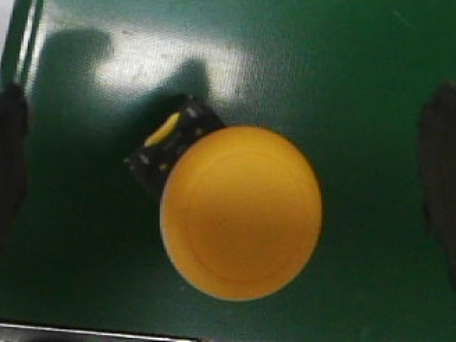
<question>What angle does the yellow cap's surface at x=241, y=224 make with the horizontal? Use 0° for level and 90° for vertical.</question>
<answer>5 degrees</answer>
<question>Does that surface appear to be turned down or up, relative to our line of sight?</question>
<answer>down</answer>
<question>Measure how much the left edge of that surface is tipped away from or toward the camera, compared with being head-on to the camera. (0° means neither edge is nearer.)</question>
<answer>10 degrees toward</answer>
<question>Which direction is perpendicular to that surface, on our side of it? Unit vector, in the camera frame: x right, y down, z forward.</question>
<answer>[0.16, 0.10, -0.98]</answer>
